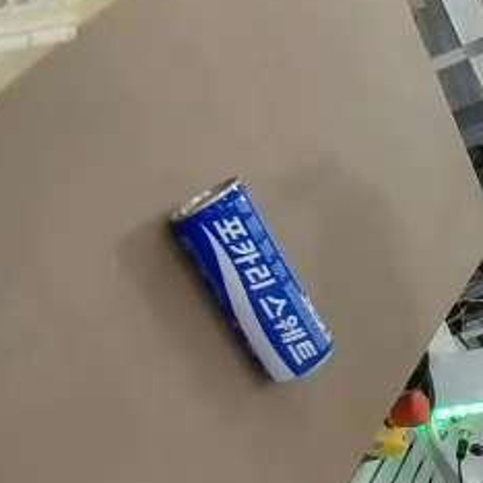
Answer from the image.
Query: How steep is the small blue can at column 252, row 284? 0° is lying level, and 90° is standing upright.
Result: 2 degrees
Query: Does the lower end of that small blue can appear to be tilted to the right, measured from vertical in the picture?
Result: yes
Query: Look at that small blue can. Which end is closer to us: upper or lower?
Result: the upper end
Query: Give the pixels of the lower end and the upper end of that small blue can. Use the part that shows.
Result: column 308, row 372 and column 199, row 193
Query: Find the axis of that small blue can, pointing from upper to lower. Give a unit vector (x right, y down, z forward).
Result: x=0.51, y=0.84, z=0.18
